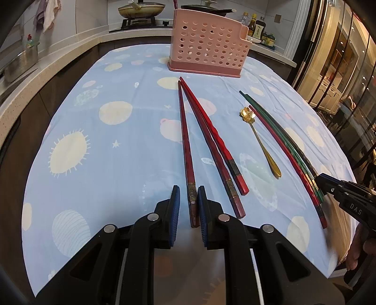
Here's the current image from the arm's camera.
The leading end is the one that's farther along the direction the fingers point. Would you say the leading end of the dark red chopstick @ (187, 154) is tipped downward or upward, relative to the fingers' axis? upward
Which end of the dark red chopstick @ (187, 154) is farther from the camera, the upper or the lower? the upper end
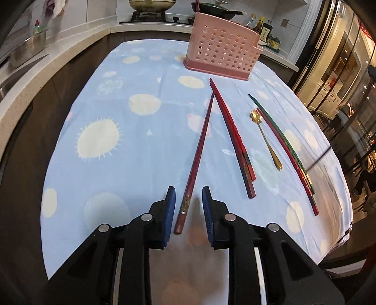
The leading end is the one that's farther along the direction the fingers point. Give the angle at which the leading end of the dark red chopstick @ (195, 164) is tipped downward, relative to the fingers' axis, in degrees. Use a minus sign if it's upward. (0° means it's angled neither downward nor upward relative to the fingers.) -38
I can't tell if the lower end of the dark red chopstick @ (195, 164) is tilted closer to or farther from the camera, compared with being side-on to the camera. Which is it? closer to the camera
